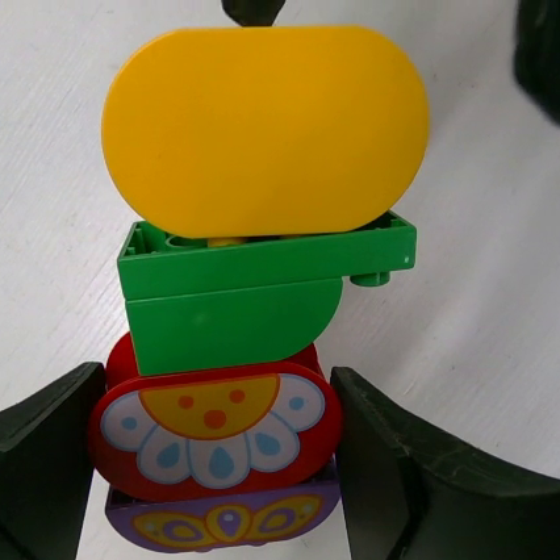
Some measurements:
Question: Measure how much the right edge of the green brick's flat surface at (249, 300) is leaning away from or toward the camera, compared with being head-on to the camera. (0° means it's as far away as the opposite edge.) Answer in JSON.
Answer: {"direction": "away", "degrees": 6}

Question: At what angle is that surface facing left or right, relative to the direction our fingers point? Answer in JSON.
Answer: {"direction": "right", "degrees": 6}

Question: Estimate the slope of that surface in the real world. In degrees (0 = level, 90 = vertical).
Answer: 29 degrees

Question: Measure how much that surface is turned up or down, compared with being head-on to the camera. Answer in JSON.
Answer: {"direction": "down", "degrees": 23}

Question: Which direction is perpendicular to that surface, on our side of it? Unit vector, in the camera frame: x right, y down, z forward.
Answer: (0.16, 0.36, -0.92)

